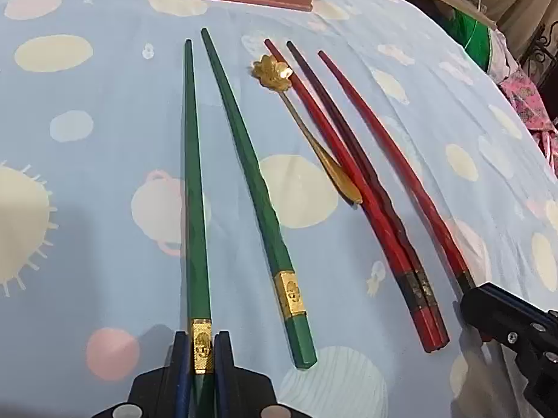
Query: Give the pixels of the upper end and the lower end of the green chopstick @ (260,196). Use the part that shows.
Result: (202,29) and (306,368)
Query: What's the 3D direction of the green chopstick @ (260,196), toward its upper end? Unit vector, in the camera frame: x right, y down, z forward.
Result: x=-0.26, y=-0.81, z=0.52
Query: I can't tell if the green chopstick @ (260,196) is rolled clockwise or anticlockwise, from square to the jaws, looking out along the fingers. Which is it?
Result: Anticlockwise
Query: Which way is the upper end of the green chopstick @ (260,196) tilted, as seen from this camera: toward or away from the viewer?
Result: Away from the viewer
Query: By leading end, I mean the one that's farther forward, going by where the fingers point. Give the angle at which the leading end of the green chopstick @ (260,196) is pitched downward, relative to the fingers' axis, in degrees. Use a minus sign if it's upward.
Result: -45
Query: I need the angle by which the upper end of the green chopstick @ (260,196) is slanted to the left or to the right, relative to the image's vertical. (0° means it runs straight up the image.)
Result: 17 deg to the left
